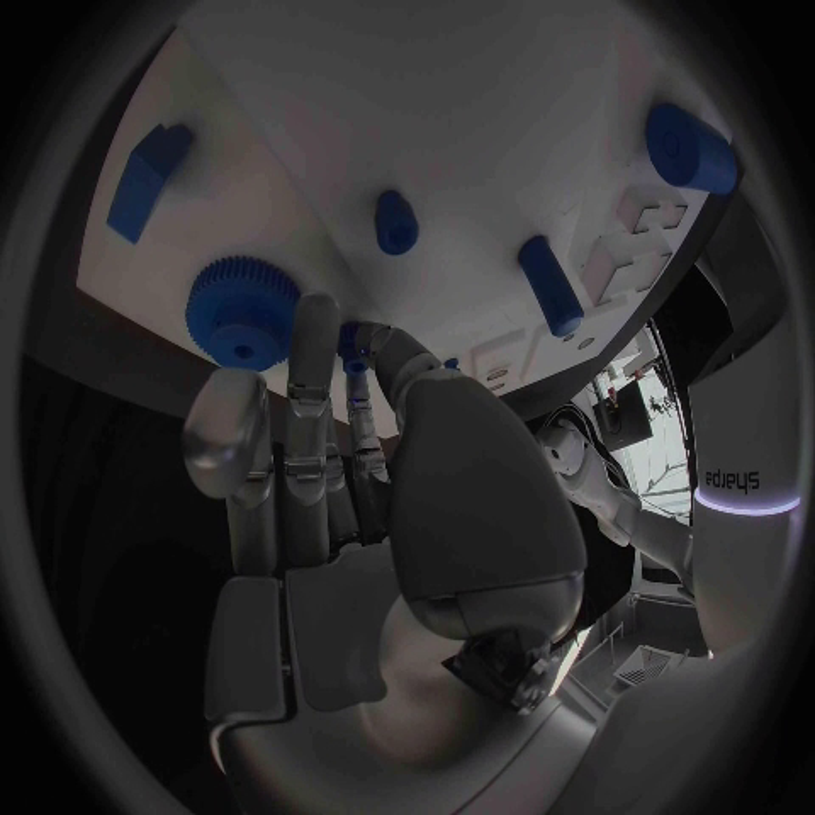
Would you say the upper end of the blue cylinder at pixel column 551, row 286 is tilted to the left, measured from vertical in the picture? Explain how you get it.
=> Ends: upper column 526, row 242; lower column 573, row 331
Result: Yes.
